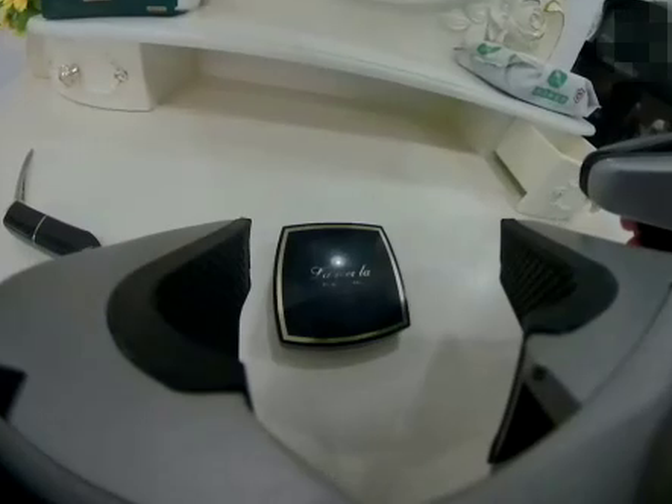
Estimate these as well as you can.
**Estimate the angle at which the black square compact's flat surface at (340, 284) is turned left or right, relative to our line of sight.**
right by 7°

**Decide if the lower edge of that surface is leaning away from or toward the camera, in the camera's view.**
toward the camera

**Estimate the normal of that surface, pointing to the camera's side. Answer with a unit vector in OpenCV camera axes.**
[0.10, -0.39, -0.92]

